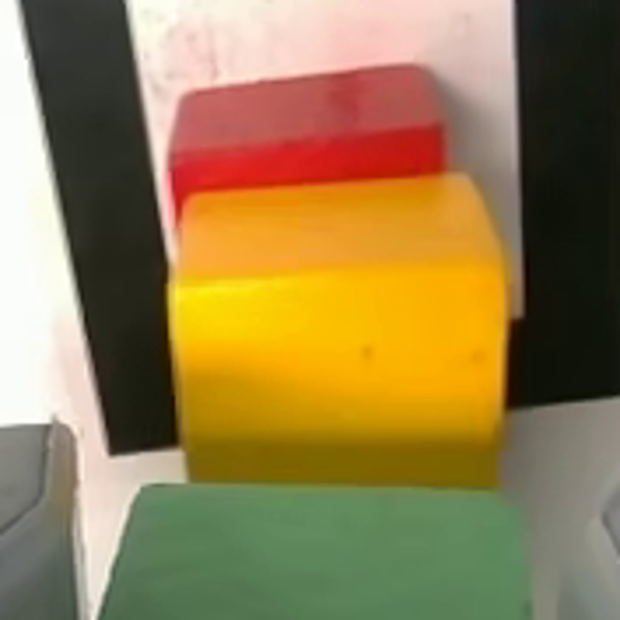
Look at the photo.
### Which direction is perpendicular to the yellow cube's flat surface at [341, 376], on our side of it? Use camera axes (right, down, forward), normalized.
[-0.01, 0.31, -0.95]

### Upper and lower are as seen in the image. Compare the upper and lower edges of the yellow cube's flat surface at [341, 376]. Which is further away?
the lower edge

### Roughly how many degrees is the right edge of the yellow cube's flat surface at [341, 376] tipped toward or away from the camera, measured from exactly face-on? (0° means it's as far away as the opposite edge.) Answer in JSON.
{"direction": "none", "degrees": 0}

